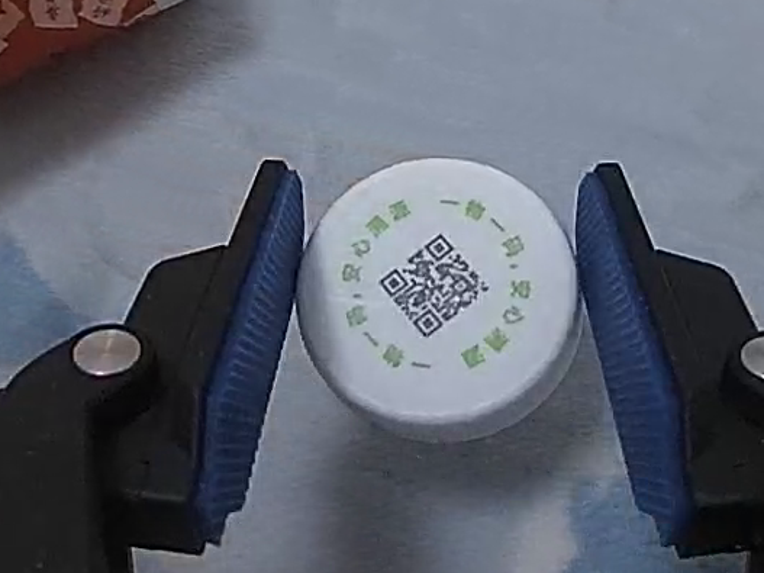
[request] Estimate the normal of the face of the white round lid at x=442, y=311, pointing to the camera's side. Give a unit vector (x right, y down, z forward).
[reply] x=-0.26, y=-0.17, z=-0.95
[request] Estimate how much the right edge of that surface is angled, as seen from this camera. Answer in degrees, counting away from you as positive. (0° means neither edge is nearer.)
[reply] -12
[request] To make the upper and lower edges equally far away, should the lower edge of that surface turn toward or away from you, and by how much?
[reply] turn it 8 degrees away from me
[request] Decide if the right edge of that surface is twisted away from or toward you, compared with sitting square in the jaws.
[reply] toward
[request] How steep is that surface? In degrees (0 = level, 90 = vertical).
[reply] 9 degrees
